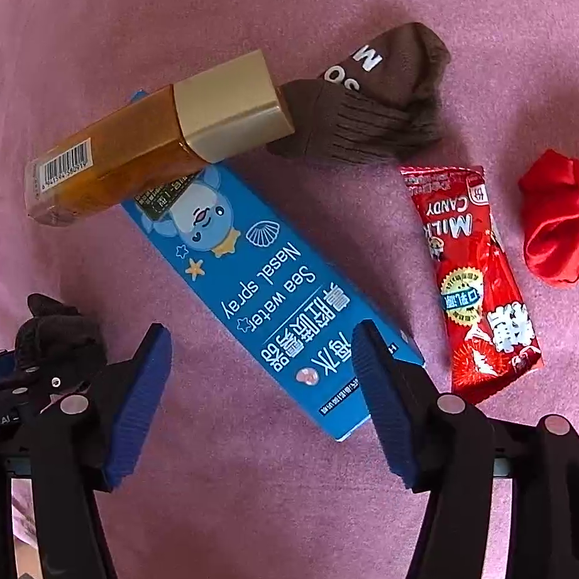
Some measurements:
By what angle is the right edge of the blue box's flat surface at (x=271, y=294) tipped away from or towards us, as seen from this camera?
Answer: 17° towards us
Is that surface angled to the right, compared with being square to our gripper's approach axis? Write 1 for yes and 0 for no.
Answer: 0
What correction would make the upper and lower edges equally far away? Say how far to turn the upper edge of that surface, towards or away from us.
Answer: turn it 2° away from us
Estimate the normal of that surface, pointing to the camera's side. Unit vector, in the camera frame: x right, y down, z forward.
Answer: (-0.24, 0.02, -0.97)
